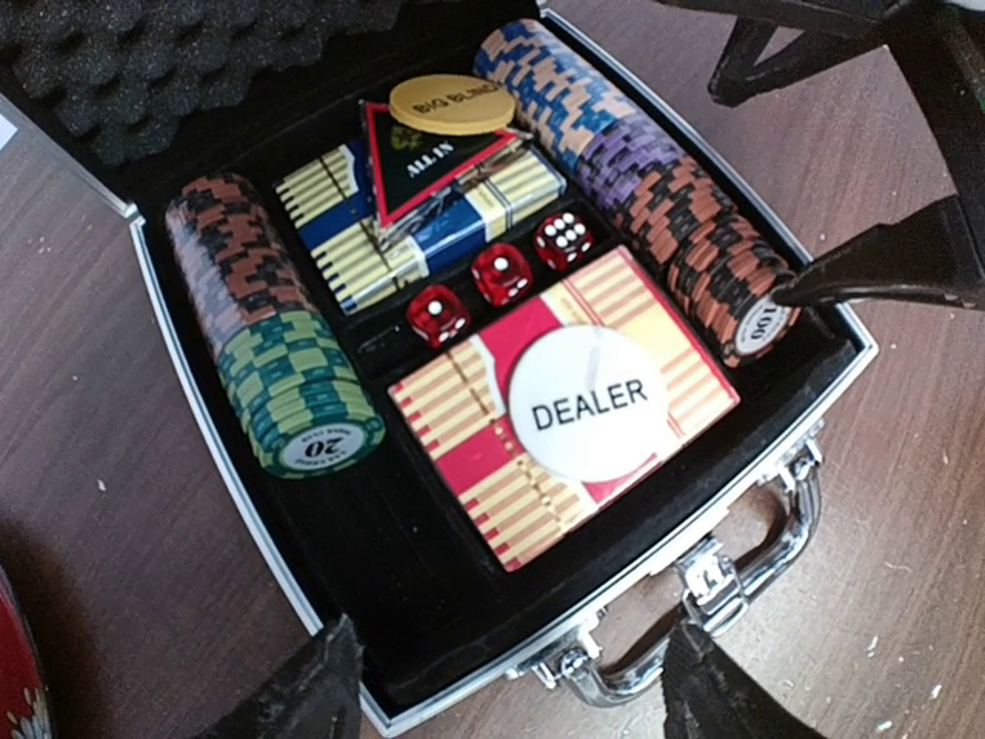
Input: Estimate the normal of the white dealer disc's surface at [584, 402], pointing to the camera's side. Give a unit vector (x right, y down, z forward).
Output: x=0.01, y=-0.30, z=-0.95
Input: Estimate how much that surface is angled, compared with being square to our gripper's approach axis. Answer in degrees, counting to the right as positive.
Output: 3
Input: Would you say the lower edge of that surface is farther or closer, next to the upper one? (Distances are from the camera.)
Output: closer
